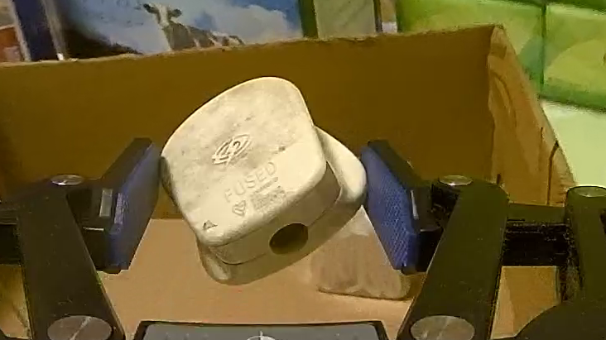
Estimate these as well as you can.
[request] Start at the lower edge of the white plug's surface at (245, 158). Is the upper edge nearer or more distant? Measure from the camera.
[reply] more distant
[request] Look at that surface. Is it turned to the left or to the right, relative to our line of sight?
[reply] to the left
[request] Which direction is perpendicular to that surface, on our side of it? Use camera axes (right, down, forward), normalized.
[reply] [-0.33, -0.51, -0.80]
